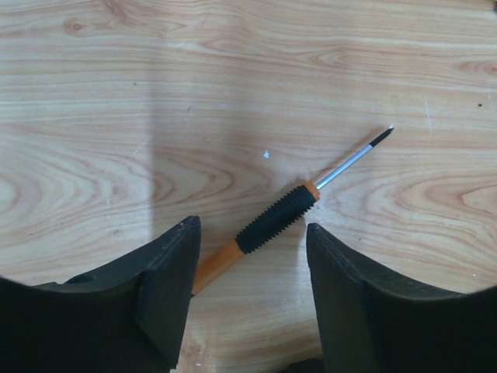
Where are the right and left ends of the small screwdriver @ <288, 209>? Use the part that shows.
<394, 128> and <187, 287>

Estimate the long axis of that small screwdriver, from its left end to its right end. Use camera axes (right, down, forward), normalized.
x=0.80, y=-0.61, z=0.01

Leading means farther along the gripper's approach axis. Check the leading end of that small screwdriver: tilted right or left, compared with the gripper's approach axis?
Right

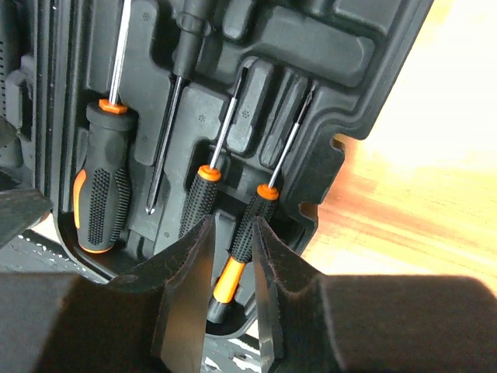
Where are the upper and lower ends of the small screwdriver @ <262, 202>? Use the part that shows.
<313, 86> and <209, 321>

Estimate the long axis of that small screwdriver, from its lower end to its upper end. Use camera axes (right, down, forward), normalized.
x=0.34, y=-0.84, z=-0.43

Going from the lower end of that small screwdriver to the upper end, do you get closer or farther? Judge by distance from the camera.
Closer

